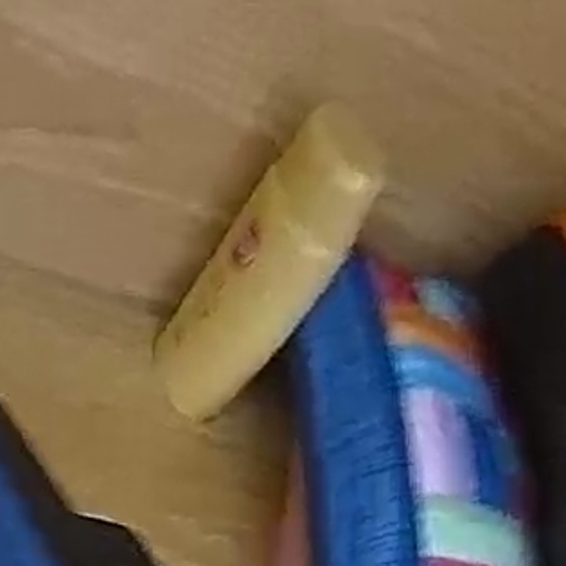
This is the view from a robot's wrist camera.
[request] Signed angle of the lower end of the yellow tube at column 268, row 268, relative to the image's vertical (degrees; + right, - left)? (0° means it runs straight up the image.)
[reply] -34
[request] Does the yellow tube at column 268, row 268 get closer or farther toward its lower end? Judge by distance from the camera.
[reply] farther
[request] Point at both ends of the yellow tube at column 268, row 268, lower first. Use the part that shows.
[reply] column 169, row 408 and column 358, row 123
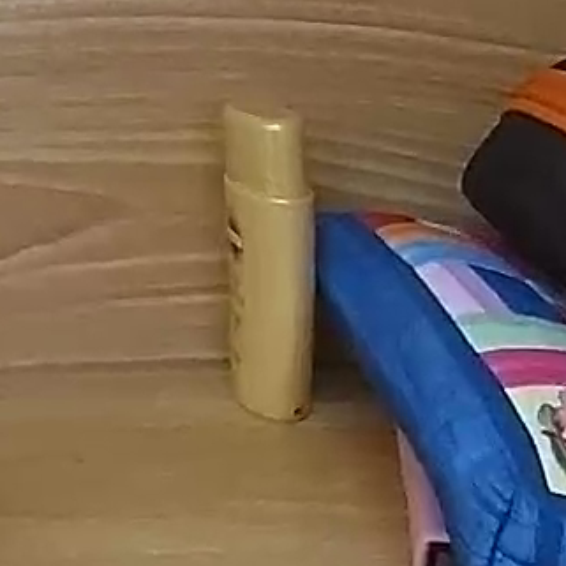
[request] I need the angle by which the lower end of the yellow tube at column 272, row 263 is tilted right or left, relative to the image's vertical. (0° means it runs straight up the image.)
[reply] right by 1°
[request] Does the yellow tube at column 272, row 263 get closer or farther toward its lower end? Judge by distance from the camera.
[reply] farther
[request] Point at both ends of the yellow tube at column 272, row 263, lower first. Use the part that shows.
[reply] column 271, row 421 and column 263, row 107
